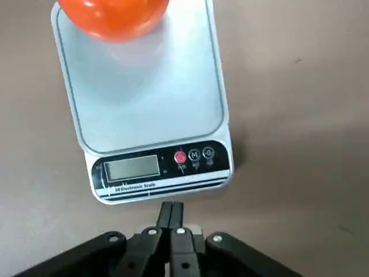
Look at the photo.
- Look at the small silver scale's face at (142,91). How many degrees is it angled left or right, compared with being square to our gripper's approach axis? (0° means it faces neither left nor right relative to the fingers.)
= Right by 3°.
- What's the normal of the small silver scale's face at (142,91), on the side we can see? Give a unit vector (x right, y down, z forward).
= [0.03, 0.08, -1.00]
